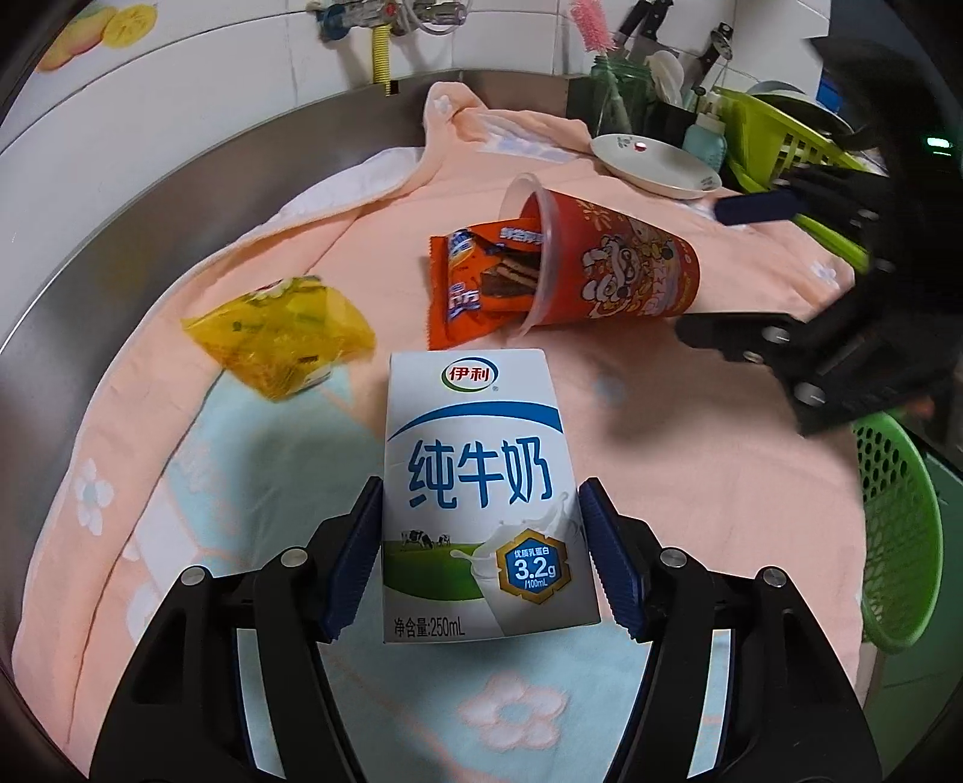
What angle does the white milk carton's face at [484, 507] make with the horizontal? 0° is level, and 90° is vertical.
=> 2 deg
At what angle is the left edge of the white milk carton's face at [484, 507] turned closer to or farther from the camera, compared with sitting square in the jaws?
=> closer to the camera by 2 deg
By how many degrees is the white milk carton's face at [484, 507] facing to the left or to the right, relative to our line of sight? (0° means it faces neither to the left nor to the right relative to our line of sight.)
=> to the right by 3 deg
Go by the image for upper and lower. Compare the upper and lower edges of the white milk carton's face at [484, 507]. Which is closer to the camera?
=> the lower edge
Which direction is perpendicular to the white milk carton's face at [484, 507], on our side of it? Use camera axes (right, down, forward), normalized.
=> x=0.05, y=-0.59, z=-0.81
